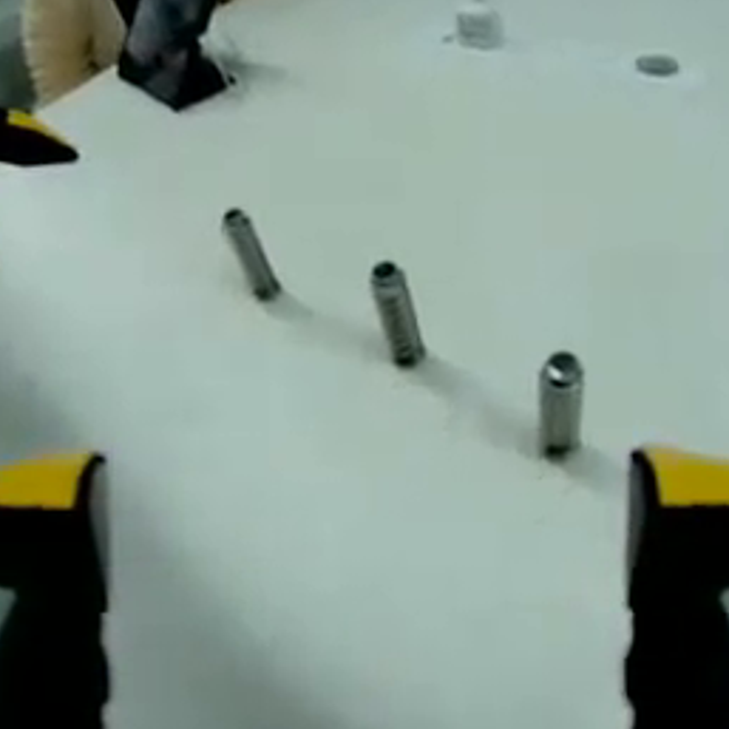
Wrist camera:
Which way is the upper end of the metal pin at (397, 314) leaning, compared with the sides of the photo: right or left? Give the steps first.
Ends: upper (381, 262); lower (412, 365)
Result: Left.
